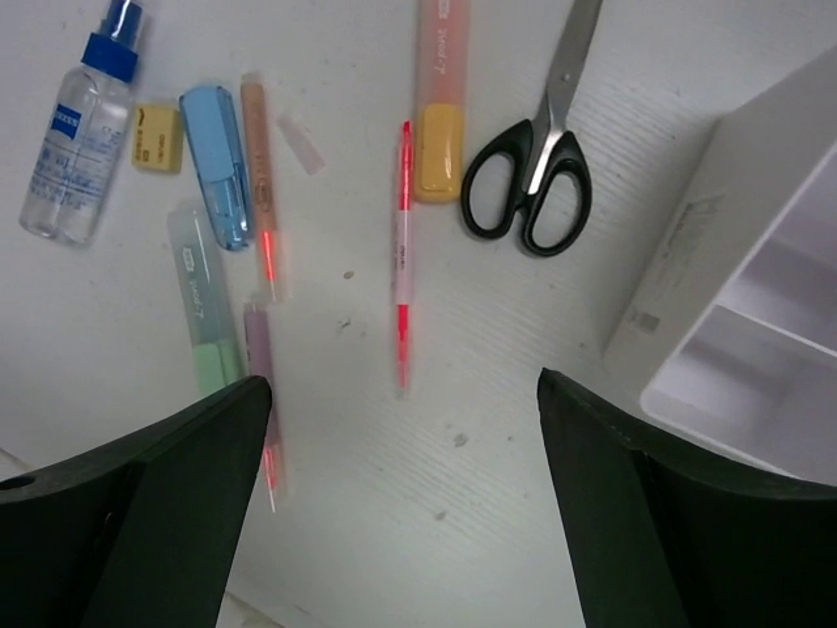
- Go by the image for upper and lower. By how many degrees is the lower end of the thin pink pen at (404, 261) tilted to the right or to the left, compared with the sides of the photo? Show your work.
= Ends: lower (402, 393); upper (406, 122)
Result: to the left by 1 degree
